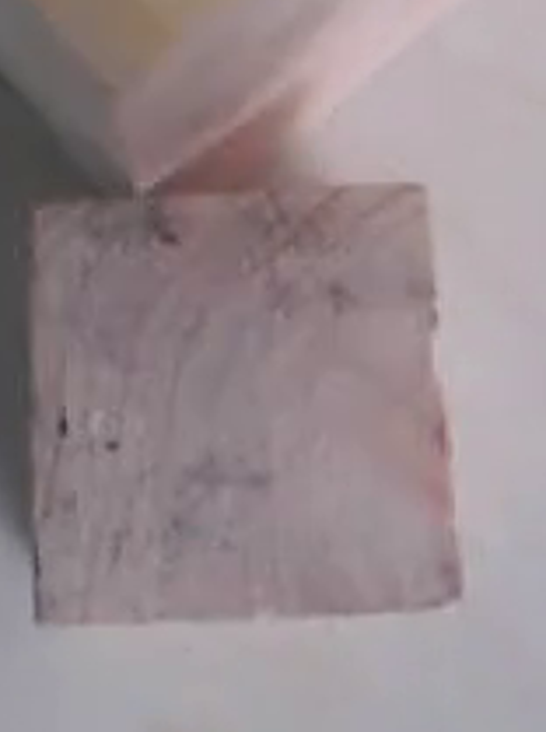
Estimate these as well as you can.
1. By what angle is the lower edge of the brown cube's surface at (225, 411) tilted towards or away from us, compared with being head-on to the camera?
Towards by 4°
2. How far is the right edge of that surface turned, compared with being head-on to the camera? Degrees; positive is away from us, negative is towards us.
-3
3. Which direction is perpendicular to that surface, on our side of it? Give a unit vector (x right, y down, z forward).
[-0.02, -0.09, -1.00]
